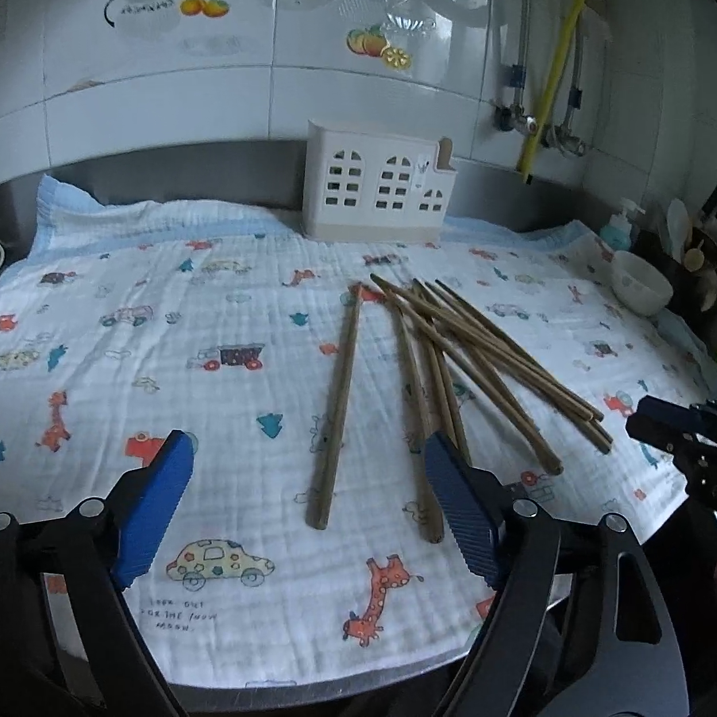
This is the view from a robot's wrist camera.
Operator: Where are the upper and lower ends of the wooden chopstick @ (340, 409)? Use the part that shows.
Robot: (359, 287) and (318, 529)
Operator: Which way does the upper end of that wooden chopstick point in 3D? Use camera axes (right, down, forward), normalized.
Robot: x=0.08, y=-0.66, z=0.75
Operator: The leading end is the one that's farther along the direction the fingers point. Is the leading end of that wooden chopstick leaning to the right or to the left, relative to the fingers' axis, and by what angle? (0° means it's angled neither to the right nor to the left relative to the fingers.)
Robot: To the right by 12 deg.
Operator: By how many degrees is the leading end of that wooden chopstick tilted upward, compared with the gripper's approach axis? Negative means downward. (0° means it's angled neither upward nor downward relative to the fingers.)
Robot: 24
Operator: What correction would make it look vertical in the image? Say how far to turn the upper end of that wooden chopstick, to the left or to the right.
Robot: Turn it to the left by 10 deg.
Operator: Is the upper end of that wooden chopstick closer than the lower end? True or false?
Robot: False.
